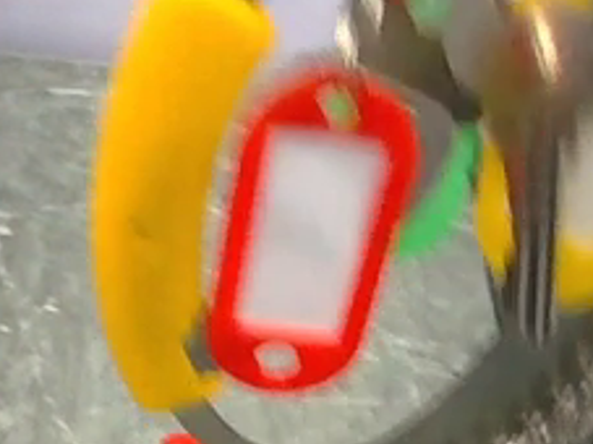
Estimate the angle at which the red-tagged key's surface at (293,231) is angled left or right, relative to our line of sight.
Left by 4°

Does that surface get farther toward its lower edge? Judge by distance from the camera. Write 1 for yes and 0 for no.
1

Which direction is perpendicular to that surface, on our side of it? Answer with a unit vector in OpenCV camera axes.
[-0.06, 0.58, -0.81]

